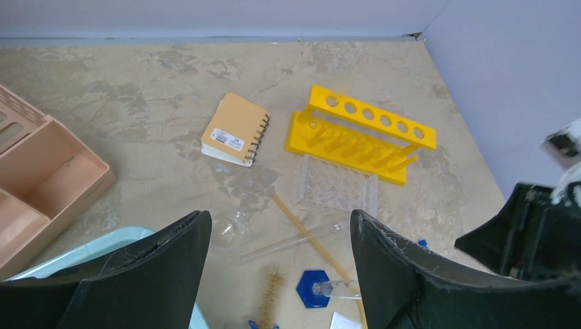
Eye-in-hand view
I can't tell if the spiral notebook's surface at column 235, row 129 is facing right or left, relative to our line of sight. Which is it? Right.
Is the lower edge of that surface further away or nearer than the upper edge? Nearer.
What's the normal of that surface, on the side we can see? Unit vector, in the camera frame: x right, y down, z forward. [0.31, -0.38, -0.87]
